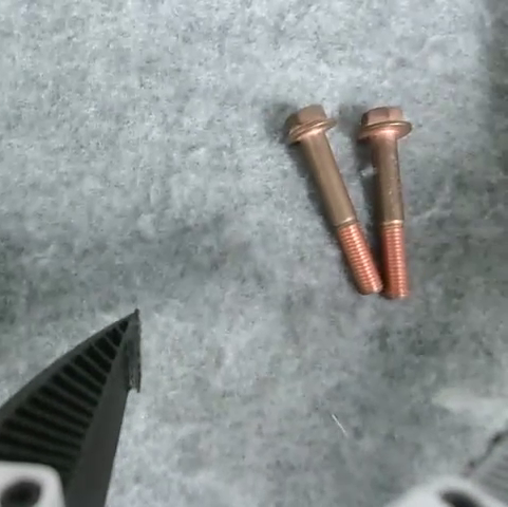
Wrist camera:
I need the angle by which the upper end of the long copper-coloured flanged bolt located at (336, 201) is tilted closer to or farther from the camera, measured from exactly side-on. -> 3° farther
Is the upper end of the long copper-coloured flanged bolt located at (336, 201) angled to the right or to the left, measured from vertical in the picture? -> left
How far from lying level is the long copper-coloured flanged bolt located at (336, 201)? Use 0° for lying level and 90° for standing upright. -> 5°
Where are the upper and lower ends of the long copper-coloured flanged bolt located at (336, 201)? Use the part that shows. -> (301, 109) and (372, 293)
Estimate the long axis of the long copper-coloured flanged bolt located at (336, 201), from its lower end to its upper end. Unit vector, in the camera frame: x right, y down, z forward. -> x=-0.34, y=-0.94, z=0.02
